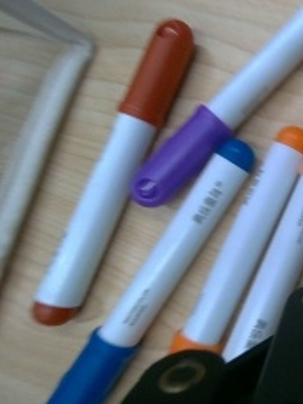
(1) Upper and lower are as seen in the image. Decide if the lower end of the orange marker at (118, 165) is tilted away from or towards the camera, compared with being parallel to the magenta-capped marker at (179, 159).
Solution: towards
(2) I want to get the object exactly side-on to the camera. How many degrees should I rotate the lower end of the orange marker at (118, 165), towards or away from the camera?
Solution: turn it towards the camera by 1°
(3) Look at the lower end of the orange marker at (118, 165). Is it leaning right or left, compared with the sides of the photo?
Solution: left
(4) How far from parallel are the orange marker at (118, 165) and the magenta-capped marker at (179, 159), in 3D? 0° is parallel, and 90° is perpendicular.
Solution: 24°
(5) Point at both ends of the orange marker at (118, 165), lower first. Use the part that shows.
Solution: (48, 324) and (183, 22)
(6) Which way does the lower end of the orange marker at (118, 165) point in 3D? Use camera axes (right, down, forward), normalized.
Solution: x=-0.35, y=0.93, z=0.06
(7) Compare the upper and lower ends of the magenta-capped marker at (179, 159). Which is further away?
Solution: lower
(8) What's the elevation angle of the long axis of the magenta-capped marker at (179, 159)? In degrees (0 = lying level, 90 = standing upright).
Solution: 2°
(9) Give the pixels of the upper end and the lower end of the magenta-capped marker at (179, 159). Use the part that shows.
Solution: (218, 117) and (138, 202)
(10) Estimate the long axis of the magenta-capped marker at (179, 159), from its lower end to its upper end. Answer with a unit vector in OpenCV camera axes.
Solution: x=0.60, y=-0.73, z=-0.32
